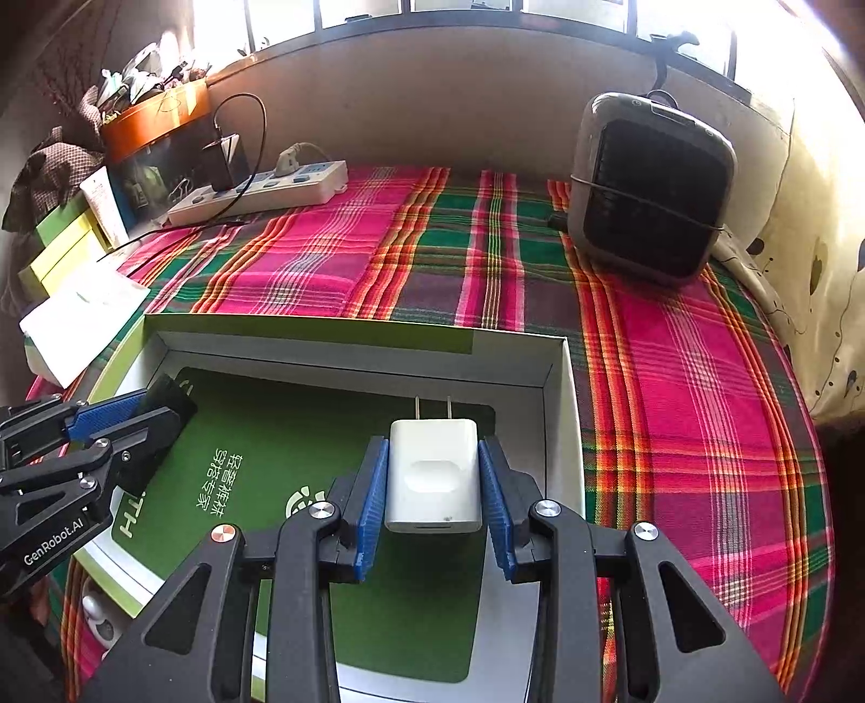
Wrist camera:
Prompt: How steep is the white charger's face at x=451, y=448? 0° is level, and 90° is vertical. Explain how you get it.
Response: Normal (right, down, forward): x=-0.01, y=-0.68, z=-0.73
Up: x=-0.02, y=-0.65, z=-0.76
Result: 2°

